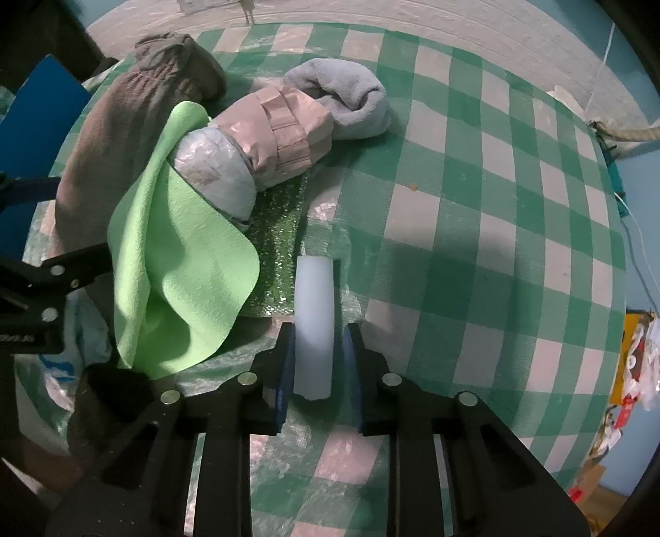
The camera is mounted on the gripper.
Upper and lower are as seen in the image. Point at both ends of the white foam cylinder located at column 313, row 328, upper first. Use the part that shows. column 314, row 255 and column 312, row 400
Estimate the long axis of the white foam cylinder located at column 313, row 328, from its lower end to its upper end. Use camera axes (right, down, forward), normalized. (0.00, -0.97, 0.24)
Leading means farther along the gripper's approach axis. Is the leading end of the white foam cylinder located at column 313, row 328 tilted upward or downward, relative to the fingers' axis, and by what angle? 61° up
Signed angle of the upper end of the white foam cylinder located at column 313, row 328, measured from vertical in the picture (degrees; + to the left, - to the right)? -1
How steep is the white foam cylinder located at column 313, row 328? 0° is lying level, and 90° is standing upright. 4°
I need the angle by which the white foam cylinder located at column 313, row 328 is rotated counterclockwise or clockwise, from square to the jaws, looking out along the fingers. 0°
